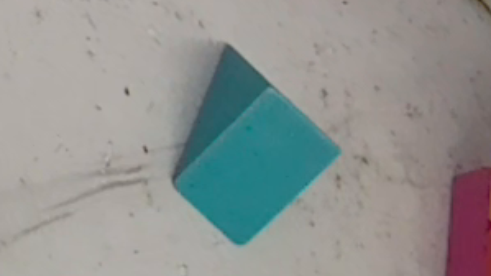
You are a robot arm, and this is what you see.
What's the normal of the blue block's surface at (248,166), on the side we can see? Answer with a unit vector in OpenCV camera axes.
x=0.31, y=0.32, z=-0.90

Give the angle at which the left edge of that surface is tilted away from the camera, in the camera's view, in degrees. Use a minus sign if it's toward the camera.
-19

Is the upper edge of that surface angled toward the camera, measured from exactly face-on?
Yes.

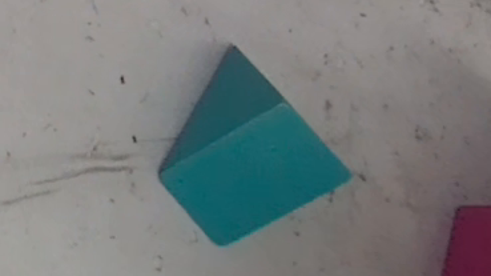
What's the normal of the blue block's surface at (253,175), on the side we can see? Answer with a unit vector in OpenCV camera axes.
x=0.31, y=0.42, z=-0.85

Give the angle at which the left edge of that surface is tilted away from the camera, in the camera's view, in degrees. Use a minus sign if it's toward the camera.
-20

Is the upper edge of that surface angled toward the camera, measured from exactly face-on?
Yes.

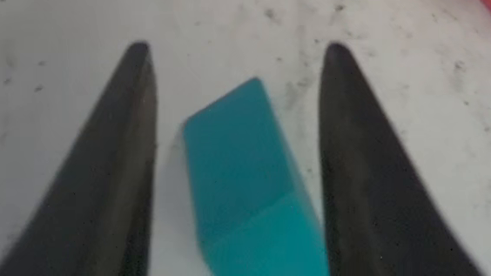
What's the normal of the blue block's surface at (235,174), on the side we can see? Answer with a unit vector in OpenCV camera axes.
x=-0.41, y=-0.60, z=-0.69

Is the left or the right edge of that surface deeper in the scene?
Left.

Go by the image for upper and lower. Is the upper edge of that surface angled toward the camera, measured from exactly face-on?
No.

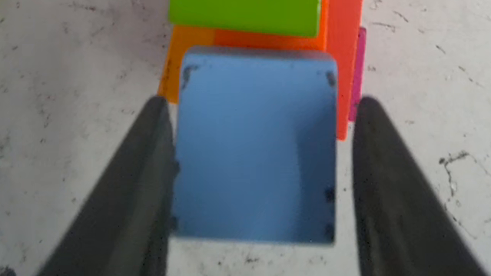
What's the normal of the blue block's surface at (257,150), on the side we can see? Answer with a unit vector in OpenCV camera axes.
x=-0.03, y=0.24, z=-0.97

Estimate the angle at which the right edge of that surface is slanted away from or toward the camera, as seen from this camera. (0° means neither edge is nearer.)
Toward by 1 degree.

